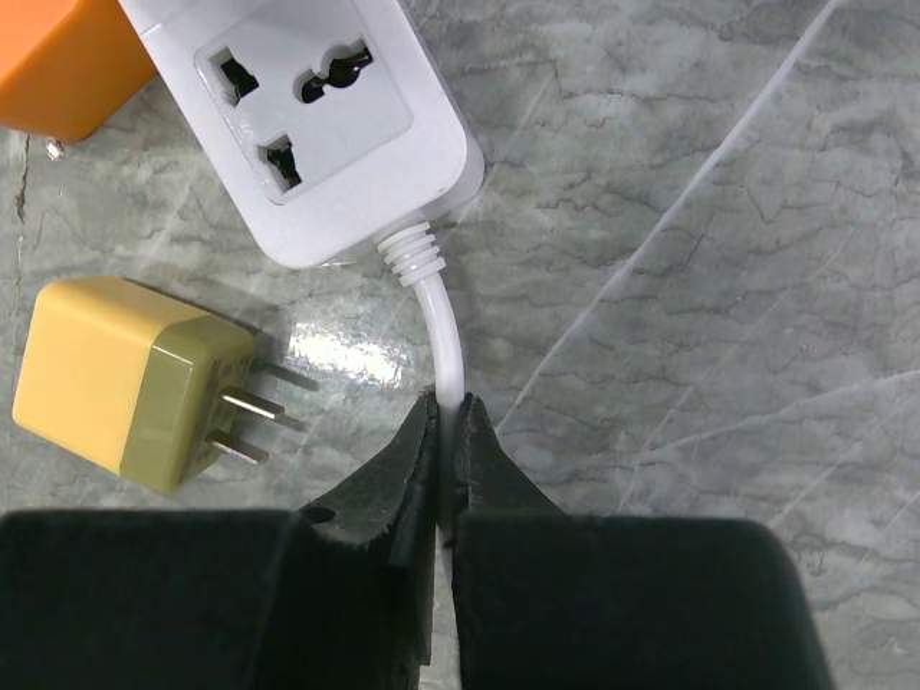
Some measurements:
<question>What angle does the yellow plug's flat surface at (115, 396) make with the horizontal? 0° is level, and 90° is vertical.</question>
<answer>2 deg</answer>
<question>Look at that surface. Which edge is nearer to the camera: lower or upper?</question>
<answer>the upper edge</answer>
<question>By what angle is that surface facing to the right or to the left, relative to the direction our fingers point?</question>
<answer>9 deg to the left</answer>
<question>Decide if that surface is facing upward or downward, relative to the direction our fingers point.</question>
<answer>upward</answer>
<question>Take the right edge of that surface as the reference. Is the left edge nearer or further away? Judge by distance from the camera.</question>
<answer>further away</answer>
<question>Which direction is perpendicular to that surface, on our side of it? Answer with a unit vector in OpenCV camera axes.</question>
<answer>[-0.15, 0.18, -0.97]</answer>
